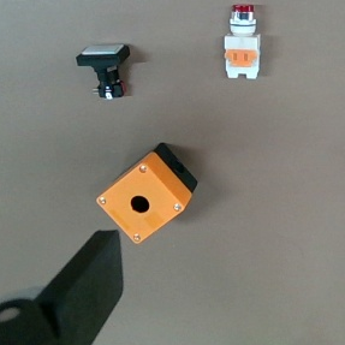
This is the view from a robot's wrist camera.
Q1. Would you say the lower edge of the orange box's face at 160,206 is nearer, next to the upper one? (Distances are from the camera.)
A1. No.

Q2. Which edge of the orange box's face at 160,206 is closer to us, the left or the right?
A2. Right.

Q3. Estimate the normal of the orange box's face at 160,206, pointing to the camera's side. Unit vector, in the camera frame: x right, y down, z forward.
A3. x=-0.32, y=0.41, z=-0.85

